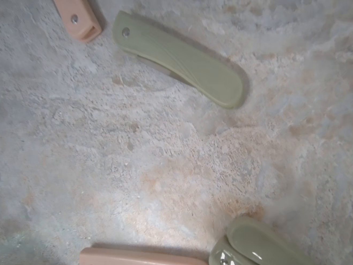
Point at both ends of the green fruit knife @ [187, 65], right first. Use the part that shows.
[244, 97] and [113, 25]
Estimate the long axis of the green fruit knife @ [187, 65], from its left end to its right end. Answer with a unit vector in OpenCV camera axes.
[0.79, 0.44, -0.43]
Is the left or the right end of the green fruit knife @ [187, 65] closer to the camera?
the right end
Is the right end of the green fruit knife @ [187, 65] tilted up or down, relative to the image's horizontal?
down
